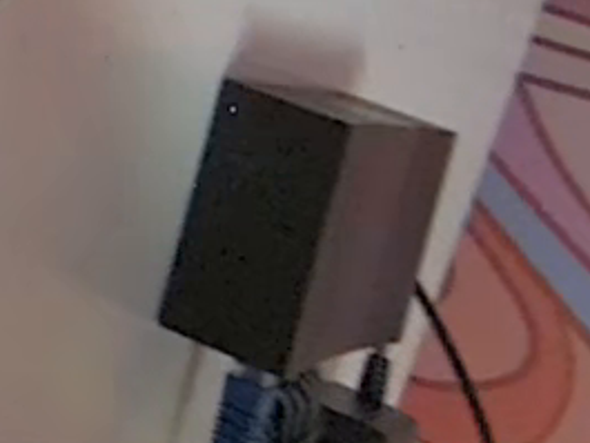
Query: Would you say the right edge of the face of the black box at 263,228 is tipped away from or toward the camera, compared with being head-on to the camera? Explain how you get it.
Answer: Normal (right, down, forward): x=-0.17, y=0.05, z=-0.98
Result: toward the camera
